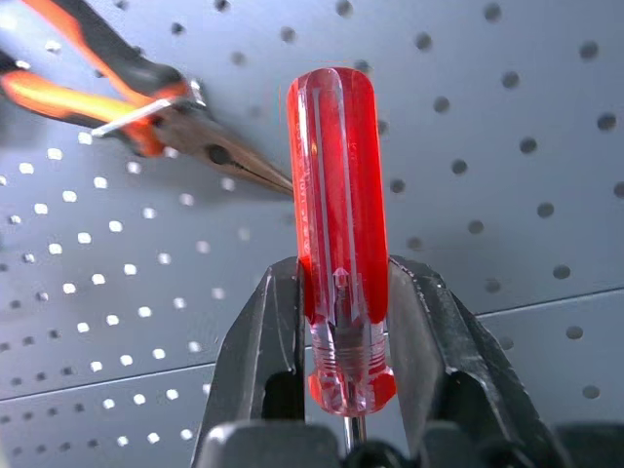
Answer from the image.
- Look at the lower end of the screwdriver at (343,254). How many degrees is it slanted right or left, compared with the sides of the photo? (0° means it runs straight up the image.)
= 4 degrees right
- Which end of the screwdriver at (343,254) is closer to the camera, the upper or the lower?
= The upper end
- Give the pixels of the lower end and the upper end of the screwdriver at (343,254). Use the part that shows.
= (356,450) and (329,68)
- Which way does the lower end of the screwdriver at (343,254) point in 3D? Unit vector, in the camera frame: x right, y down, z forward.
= [0.08, 0.99, 0.09]
